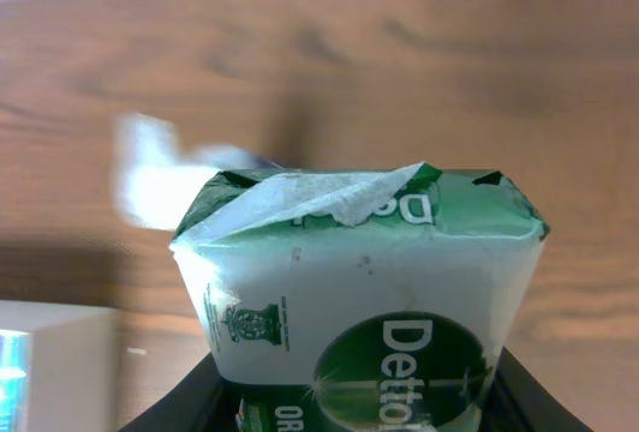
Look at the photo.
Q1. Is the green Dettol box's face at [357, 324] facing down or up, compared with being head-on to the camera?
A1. down

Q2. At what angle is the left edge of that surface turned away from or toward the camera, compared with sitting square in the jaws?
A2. 2° toward the camera

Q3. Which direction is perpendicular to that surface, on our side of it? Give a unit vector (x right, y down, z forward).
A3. (-0.08, 0.38, -0.92)

